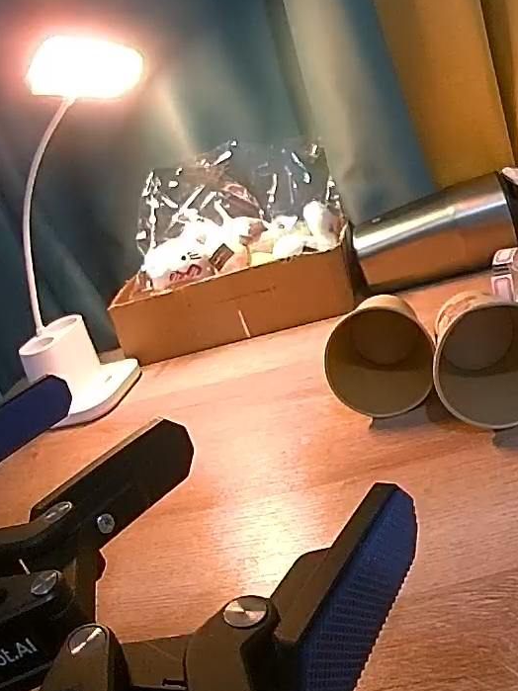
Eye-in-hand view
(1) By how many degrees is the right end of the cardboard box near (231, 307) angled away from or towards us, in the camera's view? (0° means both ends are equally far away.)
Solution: 20° towards
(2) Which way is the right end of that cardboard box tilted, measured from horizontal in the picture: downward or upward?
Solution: up
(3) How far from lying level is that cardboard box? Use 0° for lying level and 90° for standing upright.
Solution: 2°
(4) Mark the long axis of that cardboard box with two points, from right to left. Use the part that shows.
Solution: (350, 276) and (114, 340)
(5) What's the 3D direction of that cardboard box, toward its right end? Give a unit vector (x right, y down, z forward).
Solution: x=0.93, y=-0.22, z=-0.30
